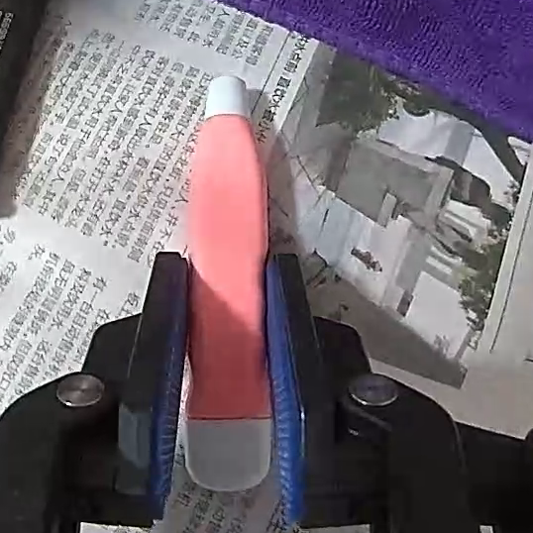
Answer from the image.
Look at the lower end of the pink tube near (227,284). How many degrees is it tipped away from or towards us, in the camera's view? 18 degrees towards us.
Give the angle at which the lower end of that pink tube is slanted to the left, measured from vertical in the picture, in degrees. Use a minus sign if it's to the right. 0
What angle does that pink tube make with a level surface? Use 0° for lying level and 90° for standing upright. 4 degrees.
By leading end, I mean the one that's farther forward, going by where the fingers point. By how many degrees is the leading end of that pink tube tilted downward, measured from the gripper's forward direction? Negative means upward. -44
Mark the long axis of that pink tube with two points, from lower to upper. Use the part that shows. (228,491) and (225,76)
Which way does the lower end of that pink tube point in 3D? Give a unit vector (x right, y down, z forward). (0.03, 0.95, -0.30)
